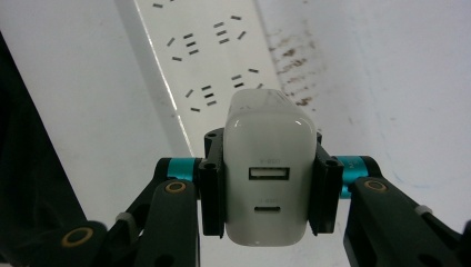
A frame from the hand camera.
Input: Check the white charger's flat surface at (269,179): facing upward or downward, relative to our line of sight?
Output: Down.
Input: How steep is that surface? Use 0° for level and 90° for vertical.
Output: 7 degrees.
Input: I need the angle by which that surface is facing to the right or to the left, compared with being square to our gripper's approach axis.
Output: Left by 2 degrees.
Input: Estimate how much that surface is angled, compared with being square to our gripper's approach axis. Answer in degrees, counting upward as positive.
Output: 2
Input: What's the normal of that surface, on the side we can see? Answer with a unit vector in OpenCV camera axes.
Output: [-0.02, 0.27, -0.96]
